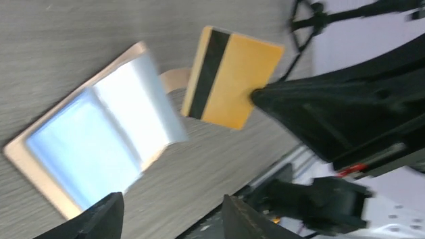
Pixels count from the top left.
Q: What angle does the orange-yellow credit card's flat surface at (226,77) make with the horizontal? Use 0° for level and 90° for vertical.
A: 62°
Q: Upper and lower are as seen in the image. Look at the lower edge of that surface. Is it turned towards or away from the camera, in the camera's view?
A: Away from the camera
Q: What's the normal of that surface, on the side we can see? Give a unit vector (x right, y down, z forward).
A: [0.01, 0.64, -0.76]
